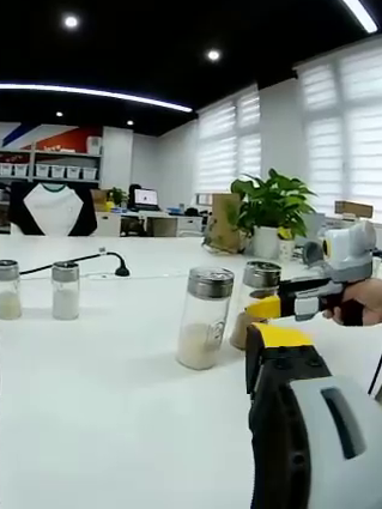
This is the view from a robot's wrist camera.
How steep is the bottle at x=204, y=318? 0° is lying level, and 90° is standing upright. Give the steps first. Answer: Ends: lower x=193, y=369; upper x=213, y=267
Axis, upper to lower (right, down, forward): (-0.11, 0.98, 0.19)
Up: (0.10, -0.97, -0.21)
Result: 89 degrees
